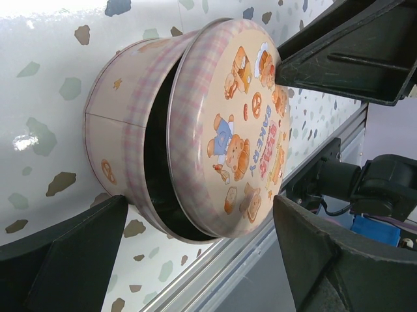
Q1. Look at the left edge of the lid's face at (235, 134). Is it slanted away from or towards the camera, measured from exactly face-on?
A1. Towards.

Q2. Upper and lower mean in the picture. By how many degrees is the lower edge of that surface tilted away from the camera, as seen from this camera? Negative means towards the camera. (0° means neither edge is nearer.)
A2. 7

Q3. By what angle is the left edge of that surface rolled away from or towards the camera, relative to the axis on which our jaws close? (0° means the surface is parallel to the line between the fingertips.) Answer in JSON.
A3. {"direction": "towards", "degrees": 53}

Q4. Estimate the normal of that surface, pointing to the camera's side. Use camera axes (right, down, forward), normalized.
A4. (0.79, 0.11, -0.60)

